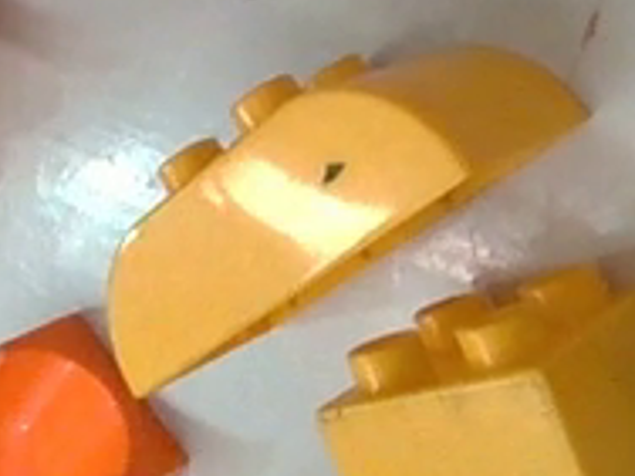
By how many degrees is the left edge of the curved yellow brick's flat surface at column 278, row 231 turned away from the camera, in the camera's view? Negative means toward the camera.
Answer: 36
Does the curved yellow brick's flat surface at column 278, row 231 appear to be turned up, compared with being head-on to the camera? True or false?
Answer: false
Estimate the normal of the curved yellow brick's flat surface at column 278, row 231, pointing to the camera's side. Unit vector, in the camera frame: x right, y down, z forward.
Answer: [-0.54, 0.27, -0.79]
